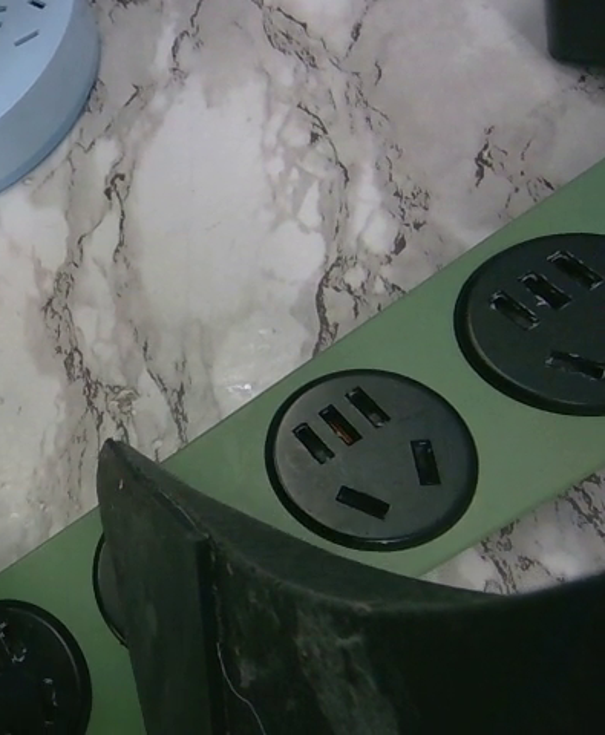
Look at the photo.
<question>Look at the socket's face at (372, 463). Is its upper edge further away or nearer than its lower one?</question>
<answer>Further away.</answer>
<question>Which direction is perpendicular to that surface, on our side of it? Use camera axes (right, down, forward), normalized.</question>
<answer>x=0.00, y=-0.34, z=-0.94</answer>
